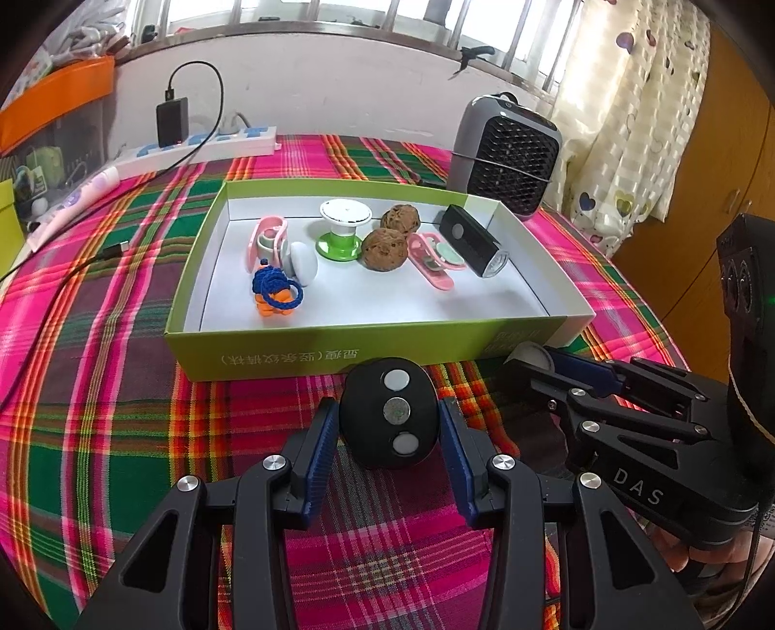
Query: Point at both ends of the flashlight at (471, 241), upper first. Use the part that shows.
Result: (443, 211) and (498, 273)
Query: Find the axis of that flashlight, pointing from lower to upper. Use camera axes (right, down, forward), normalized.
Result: [-0.41, -0.76, 0.50]
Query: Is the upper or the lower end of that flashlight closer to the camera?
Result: Lower.
